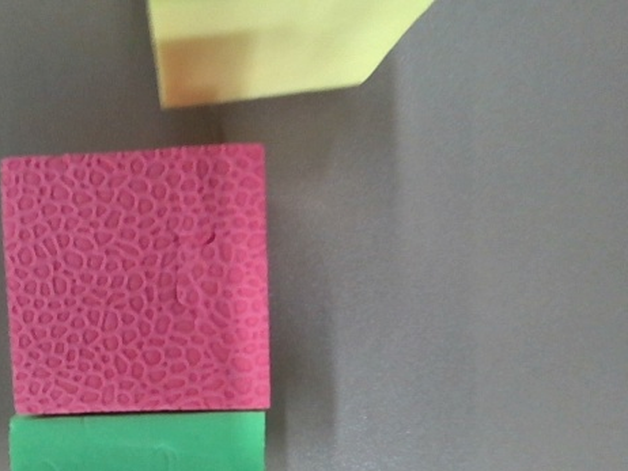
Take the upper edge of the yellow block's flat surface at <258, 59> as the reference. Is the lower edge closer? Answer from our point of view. No.
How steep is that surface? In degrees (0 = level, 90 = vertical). 87°.
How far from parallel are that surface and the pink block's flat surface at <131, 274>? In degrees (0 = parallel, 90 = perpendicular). 87°.
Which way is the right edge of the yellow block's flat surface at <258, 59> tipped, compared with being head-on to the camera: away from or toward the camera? Away.
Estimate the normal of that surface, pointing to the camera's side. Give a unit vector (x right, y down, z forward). [0.12, 0.99, -0.11]
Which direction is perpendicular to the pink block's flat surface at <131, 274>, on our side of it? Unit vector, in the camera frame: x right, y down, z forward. [0.18, -0.08, -0.98]
